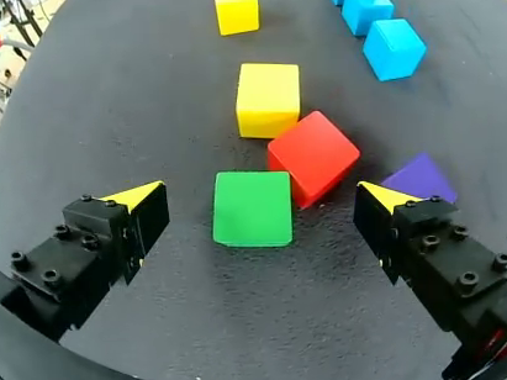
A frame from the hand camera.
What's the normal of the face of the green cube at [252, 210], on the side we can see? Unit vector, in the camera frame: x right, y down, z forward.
x=-0.07, y=-0.24, z=-0.97

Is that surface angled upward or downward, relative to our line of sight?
upward

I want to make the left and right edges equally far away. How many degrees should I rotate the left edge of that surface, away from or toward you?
turn it toward me by 5°

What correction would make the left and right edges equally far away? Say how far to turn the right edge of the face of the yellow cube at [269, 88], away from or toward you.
turn it away from me by 1°

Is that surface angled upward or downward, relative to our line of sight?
upward

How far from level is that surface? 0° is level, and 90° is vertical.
1°

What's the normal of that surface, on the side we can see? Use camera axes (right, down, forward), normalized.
x=-0.07, y=-0.25, z=-0.97

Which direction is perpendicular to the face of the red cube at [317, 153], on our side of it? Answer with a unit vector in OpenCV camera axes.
x=-0.06, y=-0.25, z=-0.97

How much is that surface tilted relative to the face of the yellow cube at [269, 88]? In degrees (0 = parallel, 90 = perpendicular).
1°

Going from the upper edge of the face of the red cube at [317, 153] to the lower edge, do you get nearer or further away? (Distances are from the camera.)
nearer

